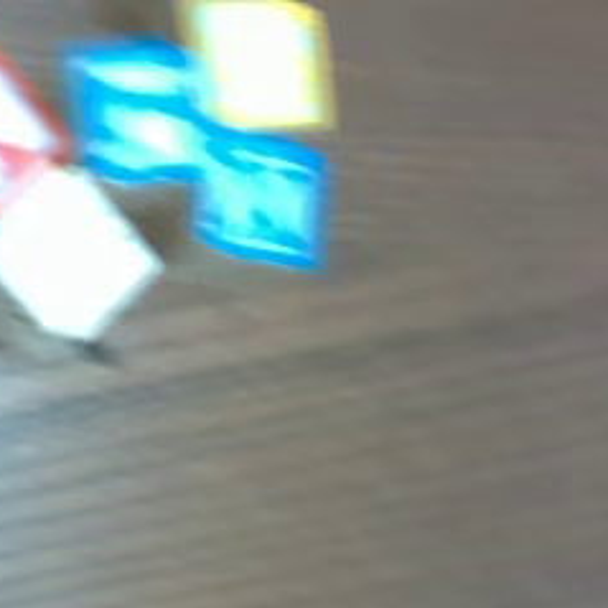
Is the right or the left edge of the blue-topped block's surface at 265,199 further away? Right.
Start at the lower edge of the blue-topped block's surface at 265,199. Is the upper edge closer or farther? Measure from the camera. Farther.
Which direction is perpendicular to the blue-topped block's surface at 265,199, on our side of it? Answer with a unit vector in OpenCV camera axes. [0.62, -0.10, -0.78]
